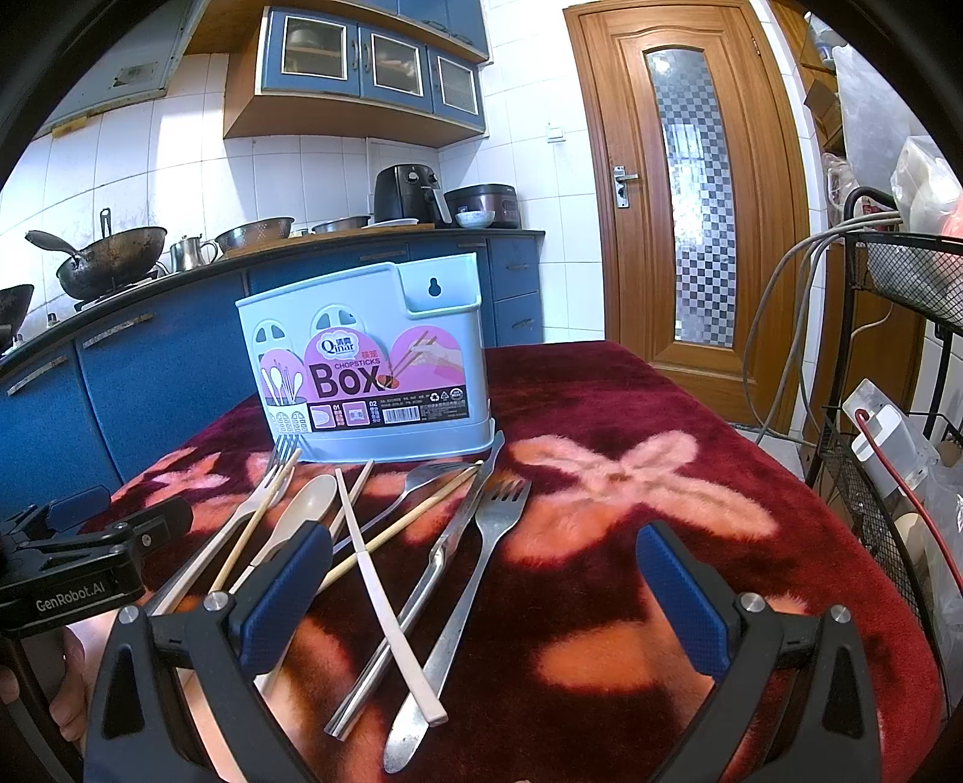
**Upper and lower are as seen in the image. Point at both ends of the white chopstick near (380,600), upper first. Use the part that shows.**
(335,469) and (438,725)

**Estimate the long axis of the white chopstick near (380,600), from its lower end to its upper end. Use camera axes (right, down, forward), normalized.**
[-0.46, -0.25, 0.85]

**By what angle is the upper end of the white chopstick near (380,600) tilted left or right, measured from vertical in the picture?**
left by 22 deg

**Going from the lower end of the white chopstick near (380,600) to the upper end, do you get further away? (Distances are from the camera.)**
yes

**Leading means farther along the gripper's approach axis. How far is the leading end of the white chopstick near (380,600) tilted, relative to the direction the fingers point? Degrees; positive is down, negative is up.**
-6

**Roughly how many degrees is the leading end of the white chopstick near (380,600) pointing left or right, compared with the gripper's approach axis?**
left by 28 deg

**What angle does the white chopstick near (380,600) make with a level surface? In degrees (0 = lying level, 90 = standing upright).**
0 deg

